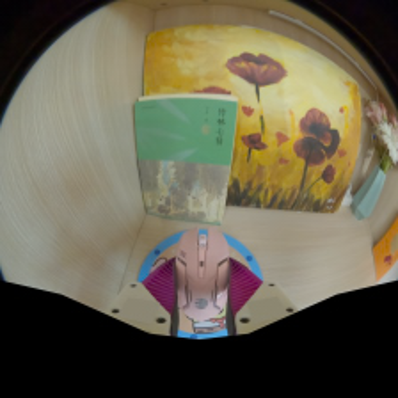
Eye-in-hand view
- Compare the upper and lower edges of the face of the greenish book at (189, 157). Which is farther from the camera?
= lower
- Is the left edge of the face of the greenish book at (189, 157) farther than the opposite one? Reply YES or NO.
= YES
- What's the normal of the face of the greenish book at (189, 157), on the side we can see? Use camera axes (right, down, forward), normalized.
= [-0.16, 0.54, -0.82]
